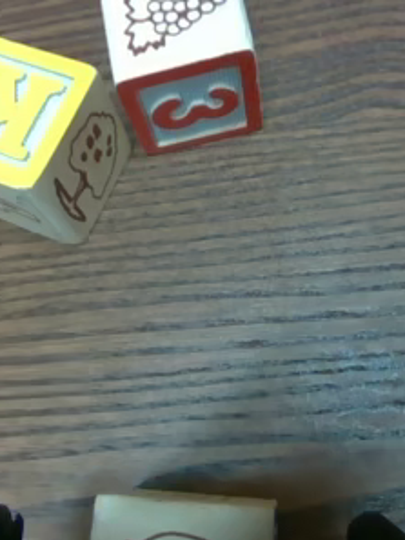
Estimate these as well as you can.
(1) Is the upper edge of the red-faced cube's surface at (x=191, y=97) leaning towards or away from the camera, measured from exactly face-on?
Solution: towards
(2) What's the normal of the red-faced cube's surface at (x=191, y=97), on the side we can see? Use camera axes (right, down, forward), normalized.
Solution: x=0.17, y=0.91, z=-0.38
